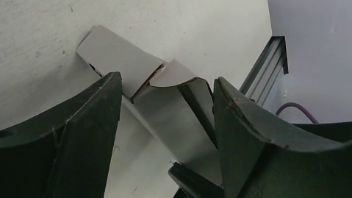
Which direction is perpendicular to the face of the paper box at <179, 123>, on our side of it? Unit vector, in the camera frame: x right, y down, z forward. (0.46, 0.43, -0.78)
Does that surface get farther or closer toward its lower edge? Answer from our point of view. farther
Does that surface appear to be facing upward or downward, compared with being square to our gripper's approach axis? up
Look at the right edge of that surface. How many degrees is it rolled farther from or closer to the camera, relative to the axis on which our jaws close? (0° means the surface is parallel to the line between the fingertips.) farther by 28 deg
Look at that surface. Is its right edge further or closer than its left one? further
